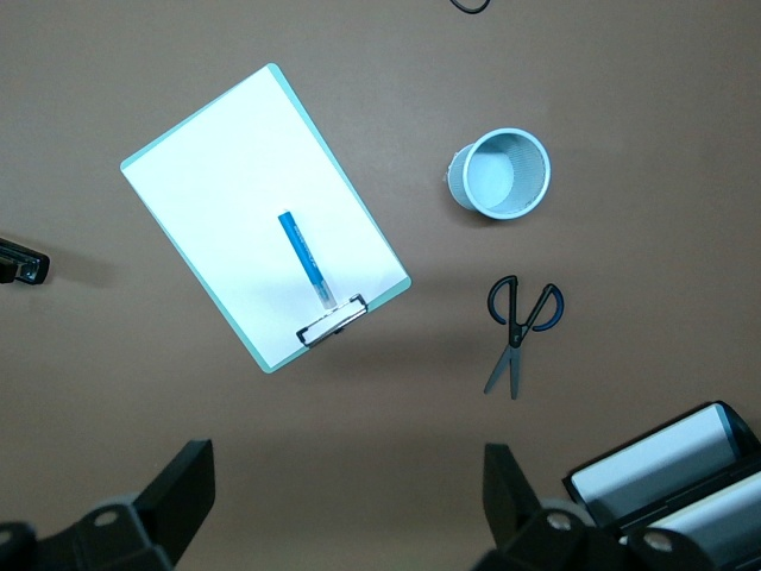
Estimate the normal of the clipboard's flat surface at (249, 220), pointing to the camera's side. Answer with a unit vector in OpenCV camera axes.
(0.03, 0.17, -0.99)
